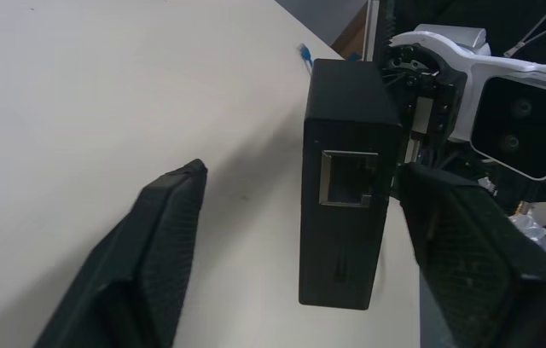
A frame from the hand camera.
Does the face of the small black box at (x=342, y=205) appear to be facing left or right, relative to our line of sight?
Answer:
Left
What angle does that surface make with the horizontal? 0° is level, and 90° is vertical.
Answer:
85°
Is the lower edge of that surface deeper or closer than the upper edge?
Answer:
Deeper
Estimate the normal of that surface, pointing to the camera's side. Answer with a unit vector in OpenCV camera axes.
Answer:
[-0.30, 0.42, -0.86]
